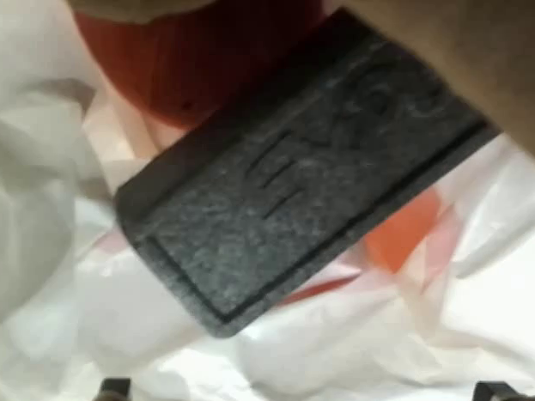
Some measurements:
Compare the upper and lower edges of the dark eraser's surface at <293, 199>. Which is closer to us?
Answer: Upper
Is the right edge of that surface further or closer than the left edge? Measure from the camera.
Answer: Further
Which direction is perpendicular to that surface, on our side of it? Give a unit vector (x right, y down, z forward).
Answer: x=0.27, y=0.33, z=-0.90
